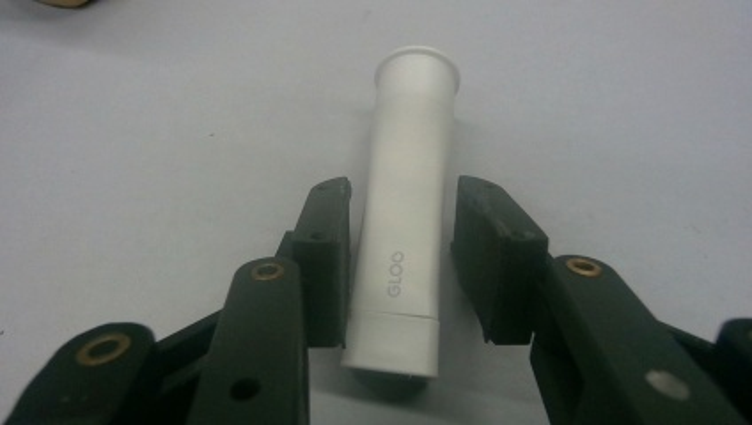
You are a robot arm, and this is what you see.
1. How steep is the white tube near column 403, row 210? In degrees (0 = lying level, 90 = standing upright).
5°
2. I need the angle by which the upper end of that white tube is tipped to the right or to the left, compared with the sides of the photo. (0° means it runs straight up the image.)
6° right
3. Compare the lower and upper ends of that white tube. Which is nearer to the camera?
Lower
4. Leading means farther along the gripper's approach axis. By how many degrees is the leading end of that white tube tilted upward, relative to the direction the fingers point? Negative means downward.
49
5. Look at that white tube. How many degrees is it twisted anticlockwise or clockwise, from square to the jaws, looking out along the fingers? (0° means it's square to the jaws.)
10° clockwise
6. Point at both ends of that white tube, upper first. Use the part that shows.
column 421, row 48 and column 385, row 372
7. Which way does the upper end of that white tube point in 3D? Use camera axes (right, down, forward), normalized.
[0.13, -0.91, 0.40]
